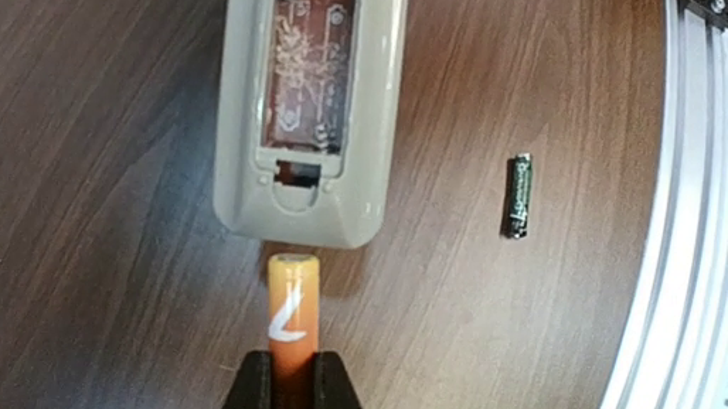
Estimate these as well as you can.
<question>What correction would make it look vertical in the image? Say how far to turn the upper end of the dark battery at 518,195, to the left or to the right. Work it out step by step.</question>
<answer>Ends: upper 520,153; lower 514,238
Result: Turn it left by 4 degrees.</answer>
